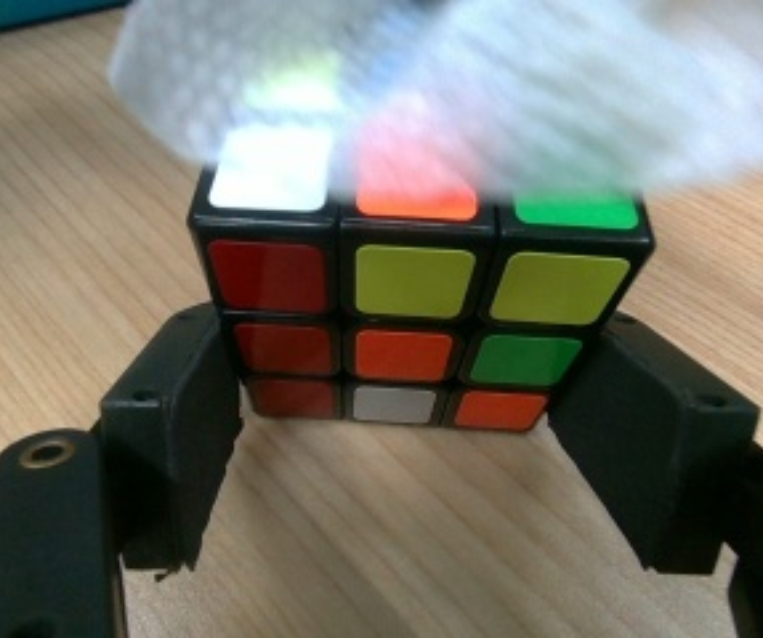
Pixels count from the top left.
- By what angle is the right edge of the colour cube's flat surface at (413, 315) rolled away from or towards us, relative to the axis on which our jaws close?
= 4° towards us
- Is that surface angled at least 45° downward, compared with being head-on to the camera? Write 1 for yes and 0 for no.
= 1
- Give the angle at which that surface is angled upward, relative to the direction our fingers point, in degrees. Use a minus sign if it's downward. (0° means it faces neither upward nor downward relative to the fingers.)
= -36
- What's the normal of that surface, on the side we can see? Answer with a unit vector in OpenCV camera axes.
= [-0.03, 0.81, -0.59]
